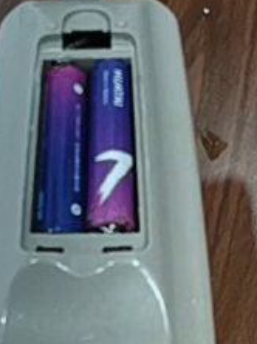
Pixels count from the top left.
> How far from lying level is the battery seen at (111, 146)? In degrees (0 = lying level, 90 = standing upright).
14°
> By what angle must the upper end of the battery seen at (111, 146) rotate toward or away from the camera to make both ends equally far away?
Turn it 35° toward the camera
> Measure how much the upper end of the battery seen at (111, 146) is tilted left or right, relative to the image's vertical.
0°
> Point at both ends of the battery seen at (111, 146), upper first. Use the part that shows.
(111, 61) and (110, 231)
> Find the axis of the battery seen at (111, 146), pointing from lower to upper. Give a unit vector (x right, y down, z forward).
(-0.01, -0.86, 0.52)
